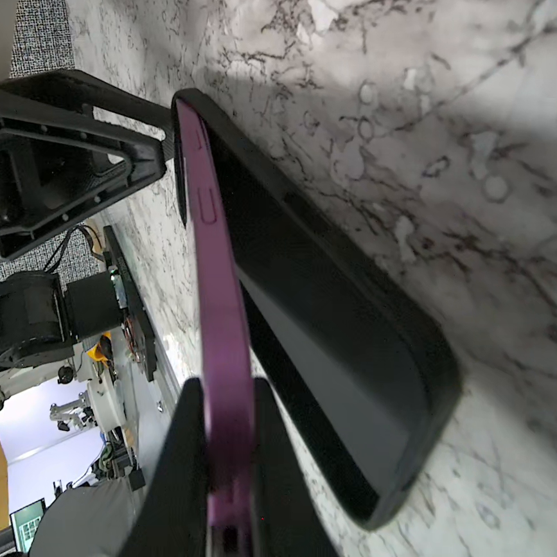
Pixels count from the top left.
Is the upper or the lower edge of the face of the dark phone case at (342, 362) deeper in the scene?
the lower edge

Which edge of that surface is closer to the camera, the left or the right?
the right edge

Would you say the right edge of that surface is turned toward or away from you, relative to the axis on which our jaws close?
toward me

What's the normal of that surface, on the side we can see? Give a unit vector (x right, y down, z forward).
(-0.82, 0.30, -0.48)

